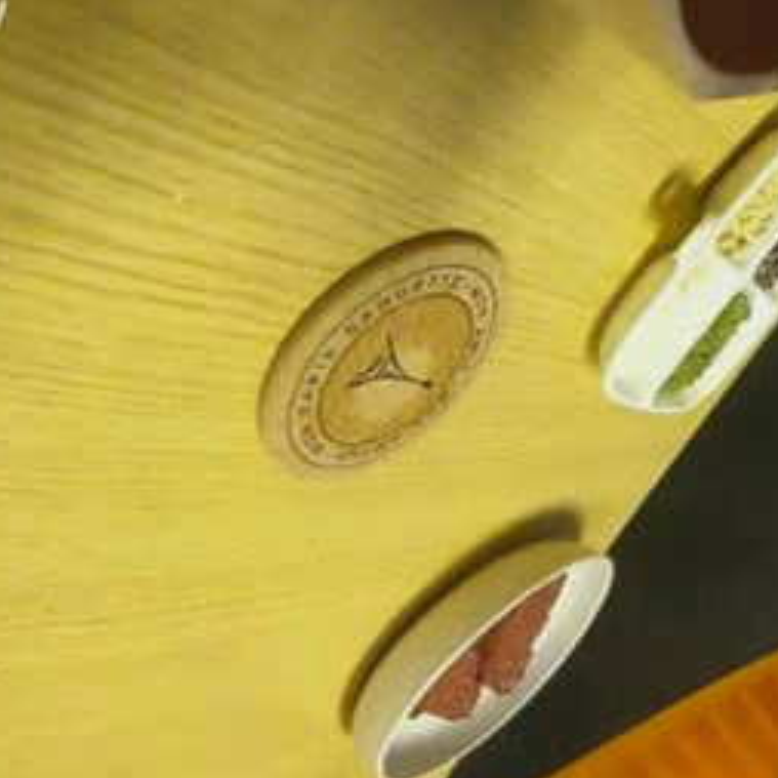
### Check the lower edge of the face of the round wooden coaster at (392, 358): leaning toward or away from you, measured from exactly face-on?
Away.

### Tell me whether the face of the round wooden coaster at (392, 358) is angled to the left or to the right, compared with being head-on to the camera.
Right.

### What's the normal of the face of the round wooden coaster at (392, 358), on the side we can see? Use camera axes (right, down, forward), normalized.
[0.67, 0.53, -0.52]

